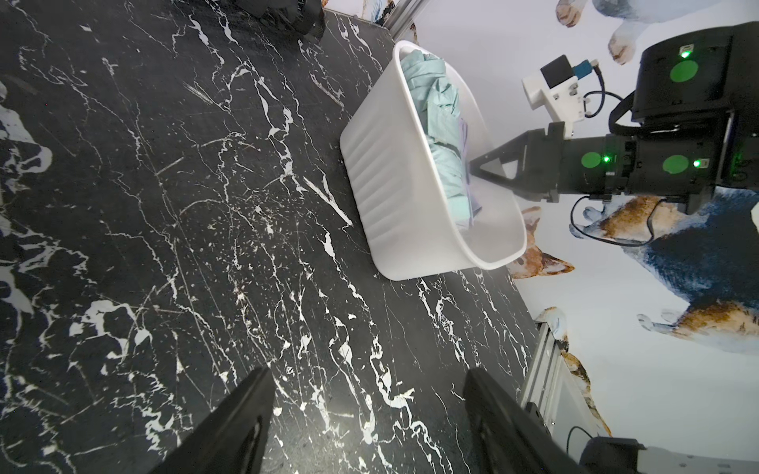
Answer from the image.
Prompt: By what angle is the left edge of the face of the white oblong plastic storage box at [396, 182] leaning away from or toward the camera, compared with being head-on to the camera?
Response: Away from the camera by 47 degrees.

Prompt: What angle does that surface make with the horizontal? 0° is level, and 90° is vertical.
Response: 84 degrees.

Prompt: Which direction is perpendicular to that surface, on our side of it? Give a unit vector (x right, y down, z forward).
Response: x=-0.77, y=0.17, z=-0.62

